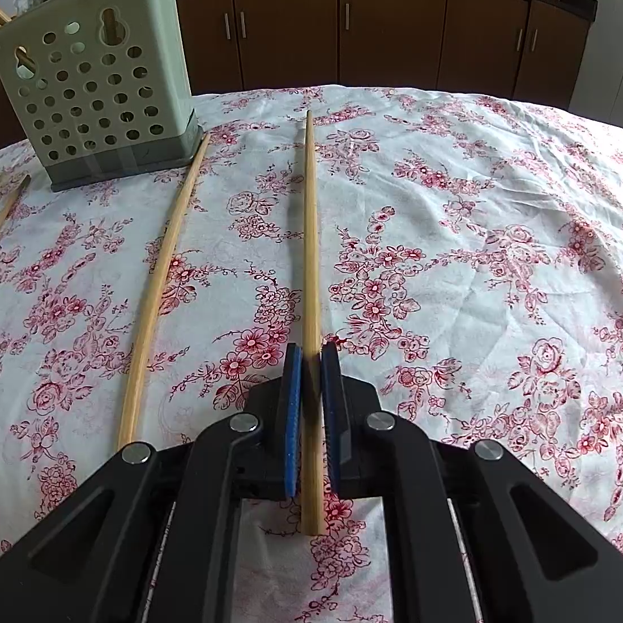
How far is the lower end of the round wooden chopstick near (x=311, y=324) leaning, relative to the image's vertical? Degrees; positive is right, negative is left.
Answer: 1
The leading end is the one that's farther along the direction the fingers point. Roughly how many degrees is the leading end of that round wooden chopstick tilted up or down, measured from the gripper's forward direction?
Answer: 35 deg up
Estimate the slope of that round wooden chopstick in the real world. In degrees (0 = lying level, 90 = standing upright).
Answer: 1 deg
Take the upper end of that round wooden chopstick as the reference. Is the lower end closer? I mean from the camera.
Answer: yes
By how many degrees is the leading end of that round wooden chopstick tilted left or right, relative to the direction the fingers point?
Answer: 1 deg left
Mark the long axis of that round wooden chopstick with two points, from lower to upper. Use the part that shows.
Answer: (x=314, y=535) and (x=309, y=110)
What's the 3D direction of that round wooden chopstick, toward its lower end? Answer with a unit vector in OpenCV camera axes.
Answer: (0.01, 0.84, -0.54)
